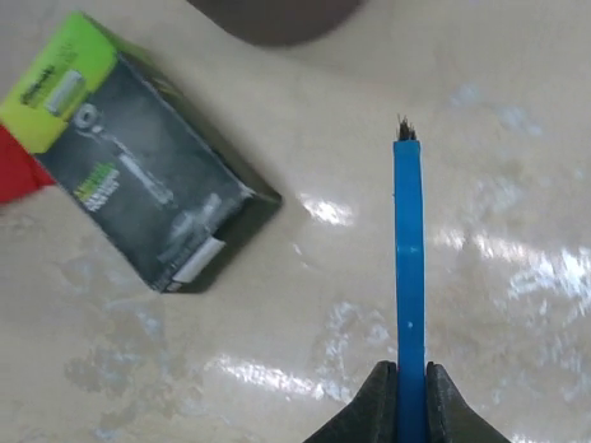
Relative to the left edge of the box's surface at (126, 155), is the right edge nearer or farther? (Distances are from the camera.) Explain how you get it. Normal (right, down, forward): (-0.39, -0.12, -0.91)
Result: nearer
